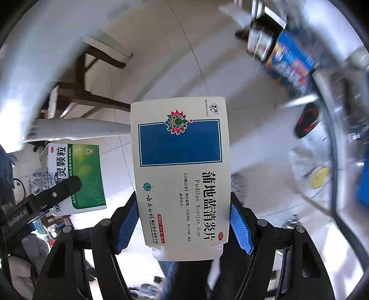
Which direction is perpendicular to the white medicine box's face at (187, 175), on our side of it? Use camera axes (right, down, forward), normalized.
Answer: x=0.00, y=-0.05, z=-1.00
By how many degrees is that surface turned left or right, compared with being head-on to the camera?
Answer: Right by 1°.
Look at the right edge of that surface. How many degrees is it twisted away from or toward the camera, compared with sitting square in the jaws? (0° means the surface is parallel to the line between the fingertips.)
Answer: Toward by 1°.
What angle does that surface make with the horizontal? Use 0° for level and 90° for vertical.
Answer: 17°.
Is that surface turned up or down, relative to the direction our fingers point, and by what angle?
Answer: Up by 15°.
